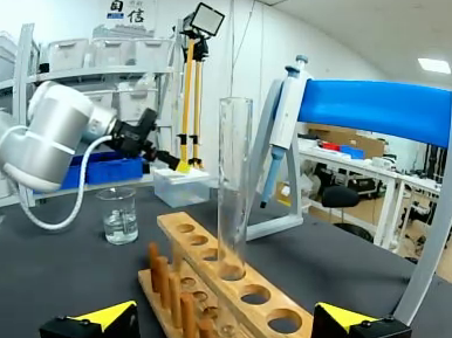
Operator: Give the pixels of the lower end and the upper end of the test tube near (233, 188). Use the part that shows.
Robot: (230, 279) and (236, 97)
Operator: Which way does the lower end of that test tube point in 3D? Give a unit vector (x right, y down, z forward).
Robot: [-0.02, 0.97, 0.23]
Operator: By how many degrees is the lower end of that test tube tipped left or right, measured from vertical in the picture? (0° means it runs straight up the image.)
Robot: left by 2°
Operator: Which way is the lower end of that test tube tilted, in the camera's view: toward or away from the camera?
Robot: away
